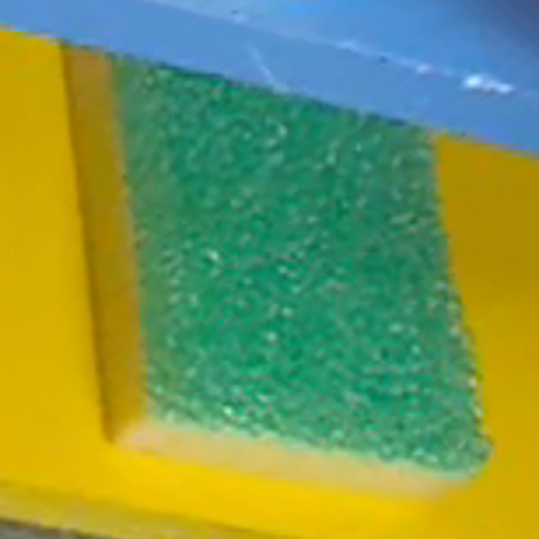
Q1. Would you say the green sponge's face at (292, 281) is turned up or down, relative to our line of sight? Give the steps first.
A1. Normal (right, down, forward): (0.53, -0.44, -0.73)
Result: up

